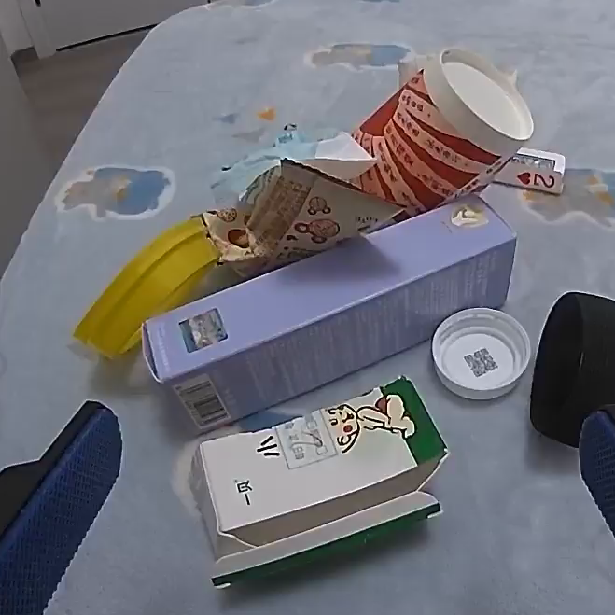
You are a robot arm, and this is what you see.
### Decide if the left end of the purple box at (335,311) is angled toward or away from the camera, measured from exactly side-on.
toward

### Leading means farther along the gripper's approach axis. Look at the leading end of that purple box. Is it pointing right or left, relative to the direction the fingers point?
right

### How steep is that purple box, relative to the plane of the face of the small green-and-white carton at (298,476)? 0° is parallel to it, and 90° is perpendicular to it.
4 degrees

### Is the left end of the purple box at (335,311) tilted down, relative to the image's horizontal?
yes

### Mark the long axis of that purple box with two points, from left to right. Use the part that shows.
(159,392) and (511,227)

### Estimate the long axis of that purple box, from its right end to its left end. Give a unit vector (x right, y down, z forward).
[-0.90, 0.42, -0.12]

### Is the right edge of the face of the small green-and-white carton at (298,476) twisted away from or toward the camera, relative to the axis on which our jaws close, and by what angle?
5 degrees toward

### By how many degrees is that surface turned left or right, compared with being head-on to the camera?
10 degrees left

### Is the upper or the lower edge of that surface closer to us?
lower

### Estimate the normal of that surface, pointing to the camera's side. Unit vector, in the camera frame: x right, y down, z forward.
[-0.13, -0.68, -0.72]

